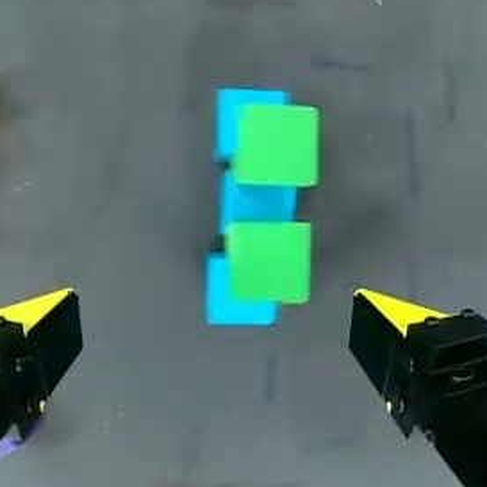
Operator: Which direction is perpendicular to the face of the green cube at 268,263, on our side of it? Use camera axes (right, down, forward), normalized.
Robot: (0.07, 0.13, -0.99)
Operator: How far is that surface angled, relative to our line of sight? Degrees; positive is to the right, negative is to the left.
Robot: 8
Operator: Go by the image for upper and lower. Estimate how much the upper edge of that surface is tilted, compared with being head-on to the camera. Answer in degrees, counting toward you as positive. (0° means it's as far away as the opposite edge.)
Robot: 10
